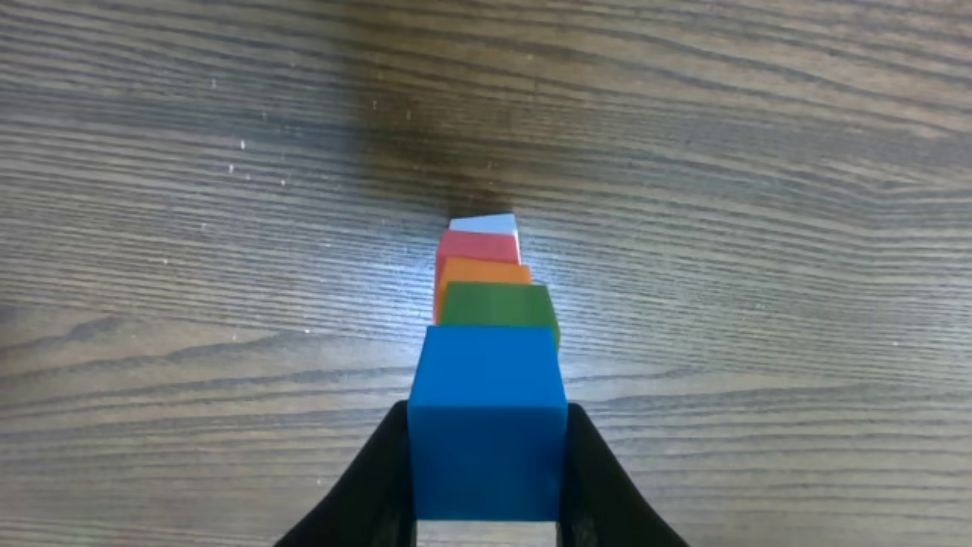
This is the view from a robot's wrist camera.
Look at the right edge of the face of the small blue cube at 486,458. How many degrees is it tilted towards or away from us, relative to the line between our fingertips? Away by 1 deg.
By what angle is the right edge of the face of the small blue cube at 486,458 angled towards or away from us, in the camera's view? 0 deg.
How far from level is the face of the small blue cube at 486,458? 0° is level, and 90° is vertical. 2 deg.
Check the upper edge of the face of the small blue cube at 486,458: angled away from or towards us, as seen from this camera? Towards.
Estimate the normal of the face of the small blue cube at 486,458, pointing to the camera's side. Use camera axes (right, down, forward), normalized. x=0.00, y=0.28, z=-0.96
